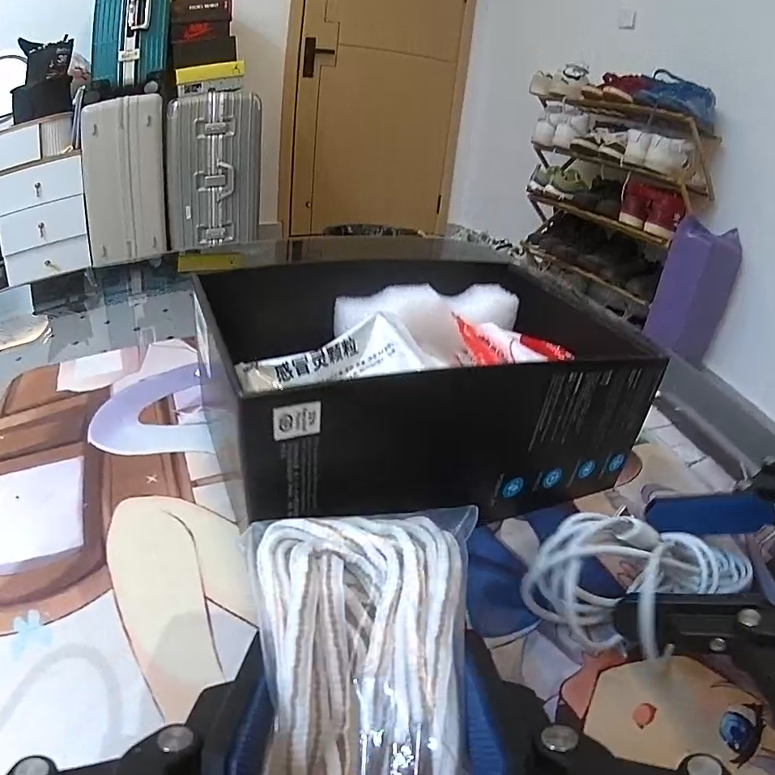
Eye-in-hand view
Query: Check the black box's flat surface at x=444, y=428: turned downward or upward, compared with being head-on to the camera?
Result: Down.
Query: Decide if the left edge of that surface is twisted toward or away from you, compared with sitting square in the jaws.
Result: Toward.
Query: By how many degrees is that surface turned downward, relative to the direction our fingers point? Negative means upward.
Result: 30
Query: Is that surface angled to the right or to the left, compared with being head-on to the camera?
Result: Right.
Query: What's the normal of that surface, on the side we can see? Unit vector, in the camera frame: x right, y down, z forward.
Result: [0.41, 0.48, -0.78]
